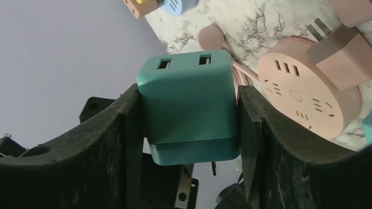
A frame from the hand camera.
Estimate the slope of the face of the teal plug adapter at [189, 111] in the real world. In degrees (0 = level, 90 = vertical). 60 degrees
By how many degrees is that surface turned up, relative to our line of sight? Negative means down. -25
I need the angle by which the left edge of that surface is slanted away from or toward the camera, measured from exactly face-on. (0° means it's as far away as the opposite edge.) 3 degrees away
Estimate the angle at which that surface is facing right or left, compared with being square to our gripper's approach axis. 1 degree left
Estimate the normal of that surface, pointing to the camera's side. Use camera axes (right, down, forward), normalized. x=-0.07, y=0.41, z=-0.91
